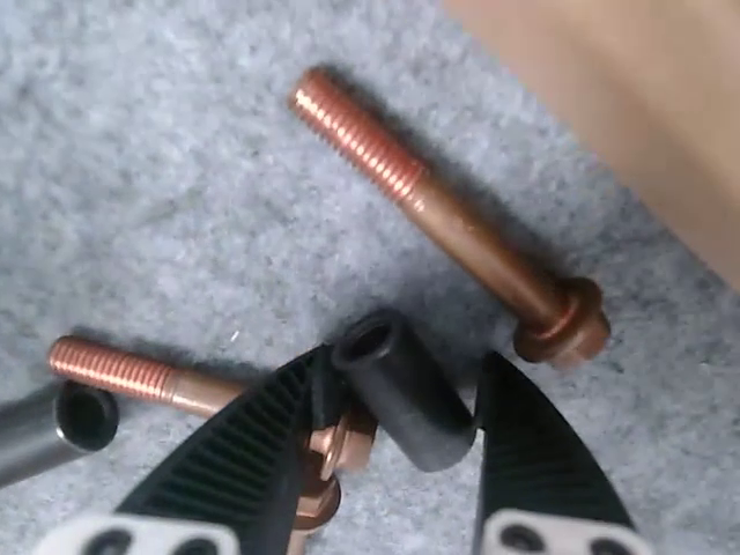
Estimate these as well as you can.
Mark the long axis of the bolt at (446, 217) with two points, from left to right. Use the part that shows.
(298, 81) and (595, 354)

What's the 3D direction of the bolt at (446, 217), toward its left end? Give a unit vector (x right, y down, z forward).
x=-0.75, y=-0.63, z=-0.21

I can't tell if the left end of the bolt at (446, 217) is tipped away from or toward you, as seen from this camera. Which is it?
toward

